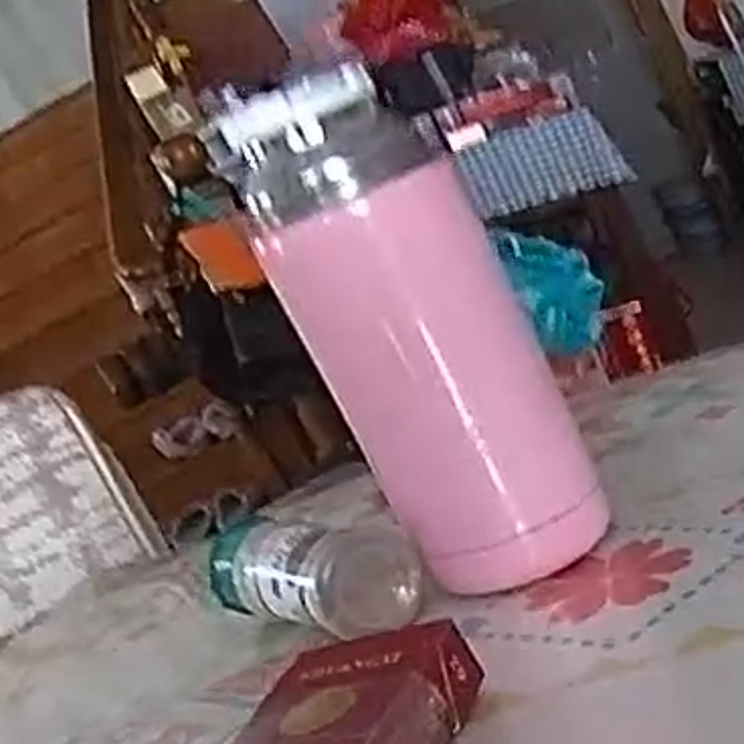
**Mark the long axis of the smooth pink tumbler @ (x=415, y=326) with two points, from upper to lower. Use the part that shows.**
(x=285, y=83) and (x=535, y=579)

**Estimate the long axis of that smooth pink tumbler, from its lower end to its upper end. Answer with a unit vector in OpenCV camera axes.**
x=-0.43, y=-0.90, z=-0.12

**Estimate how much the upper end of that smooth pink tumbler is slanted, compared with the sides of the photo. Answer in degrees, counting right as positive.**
-27

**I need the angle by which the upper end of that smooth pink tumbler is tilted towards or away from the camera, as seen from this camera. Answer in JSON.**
{"direction": "towards", "degrees": 6}

